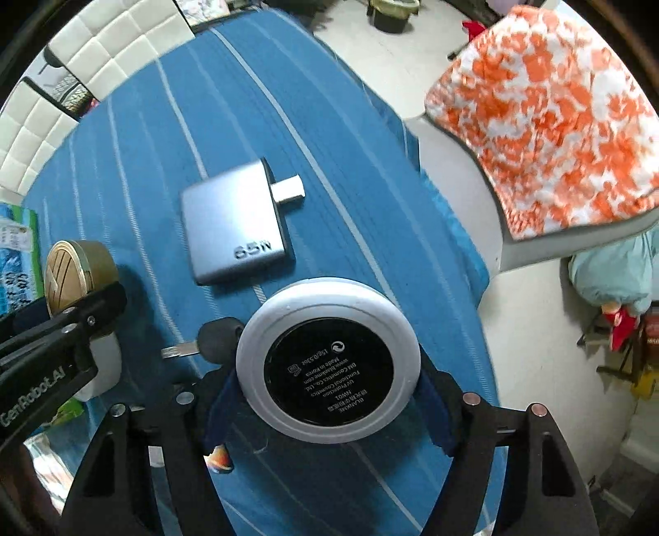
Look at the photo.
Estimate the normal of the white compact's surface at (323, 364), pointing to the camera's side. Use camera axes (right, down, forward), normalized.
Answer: x=0.01, y=0.09, z=-1.00
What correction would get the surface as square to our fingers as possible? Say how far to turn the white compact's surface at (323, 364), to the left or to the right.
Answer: 0 degrees.
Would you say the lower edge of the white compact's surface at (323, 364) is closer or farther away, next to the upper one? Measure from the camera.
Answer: Farther away.
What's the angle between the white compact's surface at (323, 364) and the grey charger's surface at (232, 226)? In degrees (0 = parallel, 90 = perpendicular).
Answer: 7 degrees.
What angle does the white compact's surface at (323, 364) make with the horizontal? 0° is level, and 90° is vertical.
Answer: 8 degrees.
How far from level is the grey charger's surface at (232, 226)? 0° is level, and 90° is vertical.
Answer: 1 degree.
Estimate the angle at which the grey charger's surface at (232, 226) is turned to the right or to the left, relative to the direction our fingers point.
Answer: 0 degrees.
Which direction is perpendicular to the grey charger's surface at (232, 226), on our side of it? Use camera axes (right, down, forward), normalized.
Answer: x=0.02, y=-0.04, z=-1.00
